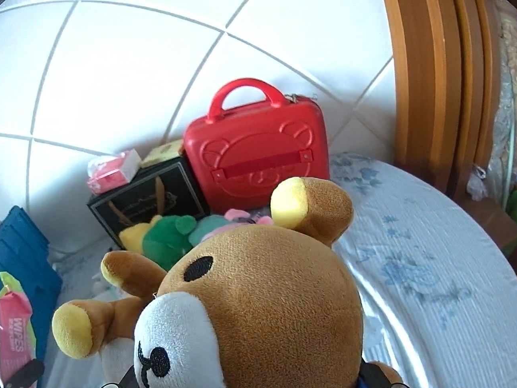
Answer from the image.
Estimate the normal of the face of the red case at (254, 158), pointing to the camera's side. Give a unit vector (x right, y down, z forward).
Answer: x=0.05, y=0.49, z=-0.87
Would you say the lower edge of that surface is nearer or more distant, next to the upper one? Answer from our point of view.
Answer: More distant
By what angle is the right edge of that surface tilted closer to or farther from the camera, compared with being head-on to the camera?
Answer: Farther from the camera by 2 deg
